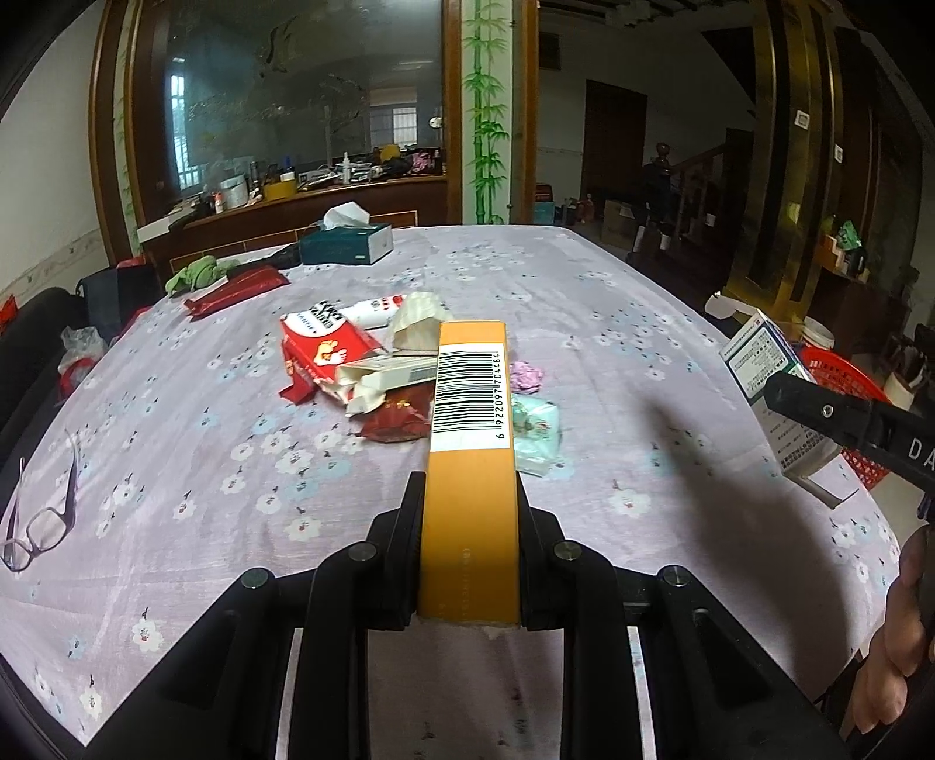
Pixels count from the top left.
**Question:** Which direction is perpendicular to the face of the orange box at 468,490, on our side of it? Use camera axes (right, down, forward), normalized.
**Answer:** (-0.12, -0.64, -0.76)

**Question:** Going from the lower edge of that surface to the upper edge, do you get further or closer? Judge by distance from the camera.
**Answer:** further

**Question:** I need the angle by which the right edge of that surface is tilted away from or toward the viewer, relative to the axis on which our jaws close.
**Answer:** 8° toward the viewer

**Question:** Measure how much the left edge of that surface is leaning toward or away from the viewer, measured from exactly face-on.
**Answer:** 7° away from the viewer

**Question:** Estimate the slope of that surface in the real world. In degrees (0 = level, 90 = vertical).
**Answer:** 14°

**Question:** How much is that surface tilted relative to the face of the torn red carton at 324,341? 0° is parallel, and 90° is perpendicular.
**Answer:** 33°

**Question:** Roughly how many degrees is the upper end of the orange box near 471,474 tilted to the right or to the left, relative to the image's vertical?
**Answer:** 1° to the right

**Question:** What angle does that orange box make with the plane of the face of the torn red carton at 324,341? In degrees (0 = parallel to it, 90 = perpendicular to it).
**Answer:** 11°

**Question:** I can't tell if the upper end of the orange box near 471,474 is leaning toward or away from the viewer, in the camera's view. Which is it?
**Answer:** away from the viewer

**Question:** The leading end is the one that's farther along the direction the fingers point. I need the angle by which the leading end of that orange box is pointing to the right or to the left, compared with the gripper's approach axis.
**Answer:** 2° to the right

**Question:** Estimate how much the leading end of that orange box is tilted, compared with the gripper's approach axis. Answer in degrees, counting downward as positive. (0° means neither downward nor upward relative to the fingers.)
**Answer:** -37

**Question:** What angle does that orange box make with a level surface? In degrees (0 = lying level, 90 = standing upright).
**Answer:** 13°

